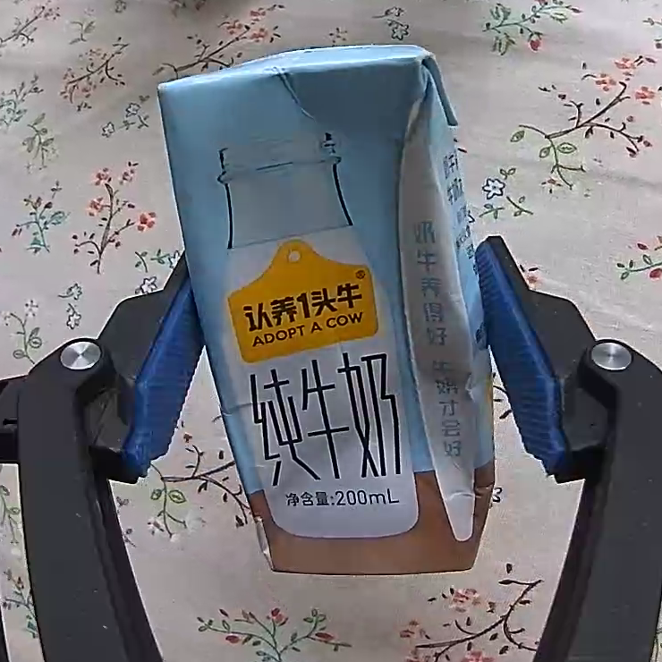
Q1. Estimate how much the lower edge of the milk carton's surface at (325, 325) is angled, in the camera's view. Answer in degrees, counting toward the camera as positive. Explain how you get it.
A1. Normal (right, down, forward): (-0.08, 0.22, -0.97)
Result: -12

